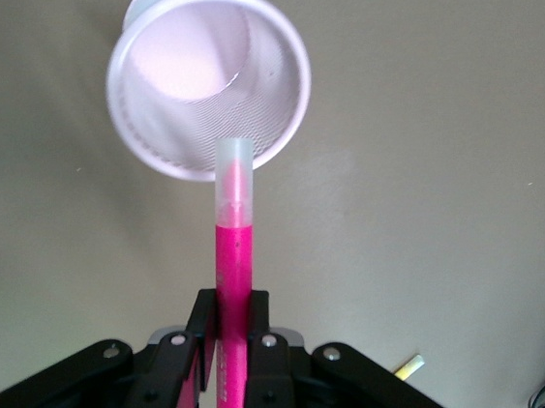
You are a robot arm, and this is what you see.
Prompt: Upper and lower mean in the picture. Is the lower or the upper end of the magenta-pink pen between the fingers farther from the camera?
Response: lower

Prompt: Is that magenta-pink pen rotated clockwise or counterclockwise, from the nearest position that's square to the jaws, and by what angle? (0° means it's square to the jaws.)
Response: 1 deg CW

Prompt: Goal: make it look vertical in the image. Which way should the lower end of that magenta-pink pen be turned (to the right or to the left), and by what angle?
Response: turn it 1 deg right

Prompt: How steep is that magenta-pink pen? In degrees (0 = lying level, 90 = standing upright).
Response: 32 deg

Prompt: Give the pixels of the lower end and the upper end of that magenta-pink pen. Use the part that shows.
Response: 232,407 and 234,138

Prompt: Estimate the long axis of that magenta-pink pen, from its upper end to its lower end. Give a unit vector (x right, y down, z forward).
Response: x=-0.01, y=1.00, z=0.08

